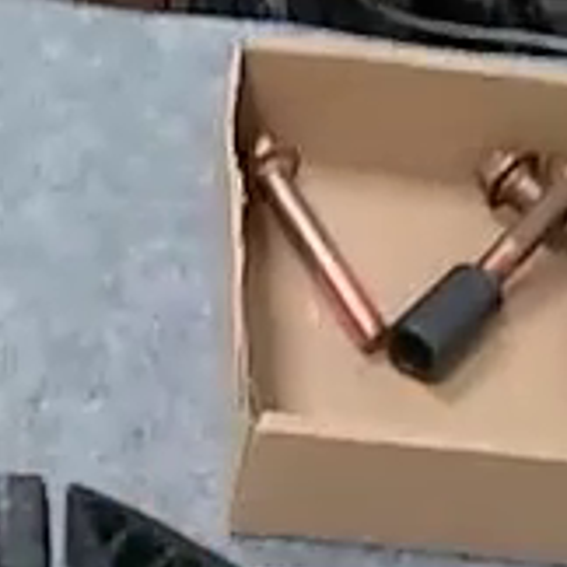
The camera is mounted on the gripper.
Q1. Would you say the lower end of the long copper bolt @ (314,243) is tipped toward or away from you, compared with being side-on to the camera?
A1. toward me

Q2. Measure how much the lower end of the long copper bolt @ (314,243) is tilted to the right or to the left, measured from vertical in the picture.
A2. 32° to the right

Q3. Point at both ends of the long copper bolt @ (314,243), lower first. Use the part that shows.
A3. (377,347) and (251,141)

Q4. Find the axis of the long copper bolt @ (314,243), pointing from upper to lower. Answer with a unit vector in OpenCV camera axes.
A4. x=0.38, y=0.66, z=-0.65

